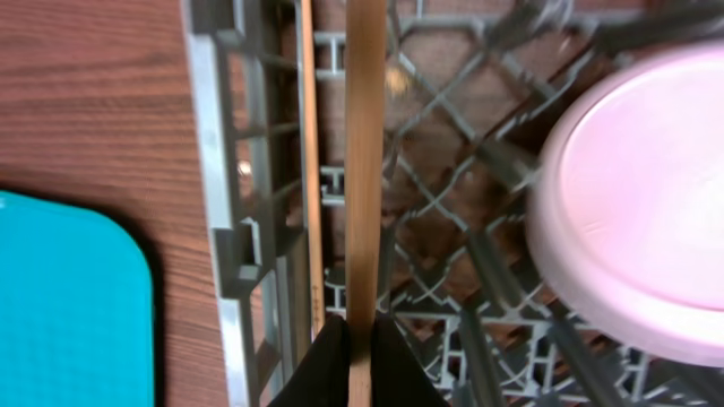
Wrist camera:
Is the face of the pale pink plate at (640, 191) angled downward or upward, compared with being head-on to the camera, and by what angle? up by 8°
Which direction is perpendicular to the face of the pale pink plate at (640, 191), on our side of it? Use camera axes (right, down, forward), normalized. [-0.48, -0.12, -0.87]
